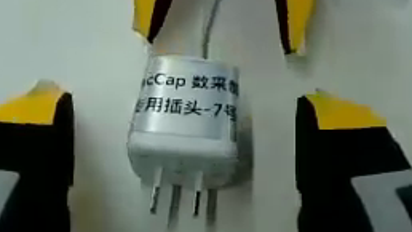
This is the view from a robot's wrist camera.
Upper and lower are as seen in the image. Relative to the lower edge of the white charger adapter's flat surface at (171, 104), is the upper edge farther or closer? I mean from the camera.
farther
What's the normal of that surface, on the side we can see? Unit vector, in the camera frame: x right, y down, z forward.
x=0.00, y=-0.42, z=-0.91
